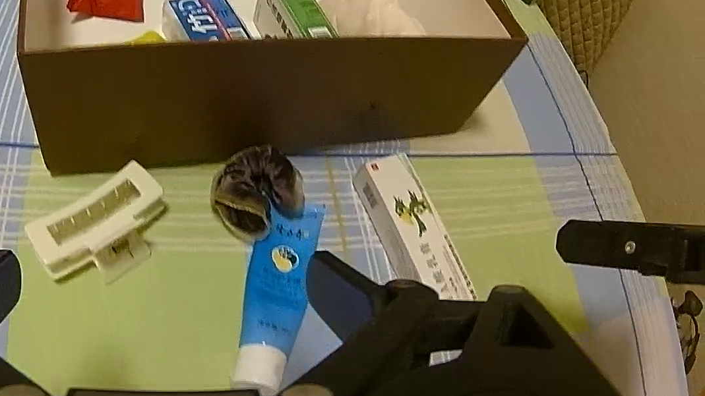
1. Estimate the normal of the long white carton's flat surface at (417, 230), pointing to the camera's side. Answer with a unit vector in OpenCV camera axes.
x=0.36, y=-0.49, z=-0.79
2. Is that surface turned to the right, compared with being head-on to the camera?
yes
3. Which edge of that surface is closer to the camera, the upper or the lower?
lower
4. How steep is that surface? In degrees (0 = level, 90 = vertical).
3 degrees
